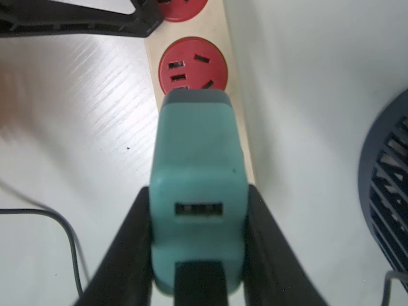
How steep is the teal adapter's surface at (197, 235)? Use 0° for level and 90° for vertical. 6 degrees
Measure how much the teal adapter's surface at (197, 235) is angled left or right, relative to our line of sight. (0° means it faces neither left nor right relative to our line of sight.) 0 degrees
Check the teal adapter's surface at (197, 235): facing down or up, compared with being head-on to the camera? down
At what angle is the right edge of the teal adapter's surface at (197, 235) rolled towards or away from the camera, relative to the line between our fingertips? 0 degrees
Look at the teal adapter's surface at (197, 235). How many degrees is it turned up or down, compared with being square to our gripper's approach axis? 20 degrees up
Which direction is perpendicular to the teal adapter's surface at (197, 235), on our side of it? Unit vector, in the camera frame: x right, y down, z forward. (0.02, 0.44, -0.90)
